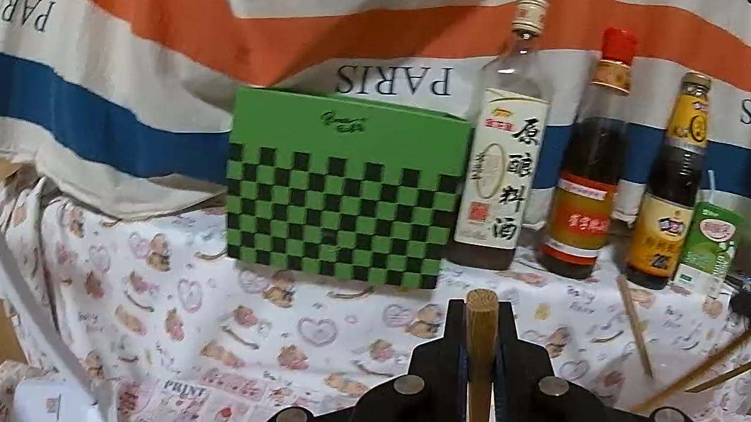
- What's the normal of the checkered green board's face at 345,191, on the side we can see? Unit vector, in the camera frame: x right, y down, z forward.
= [-0.06, 0.30, -0.95]
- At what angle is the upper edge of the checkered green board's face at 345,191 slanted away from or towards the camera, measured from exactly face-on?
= 15° towards
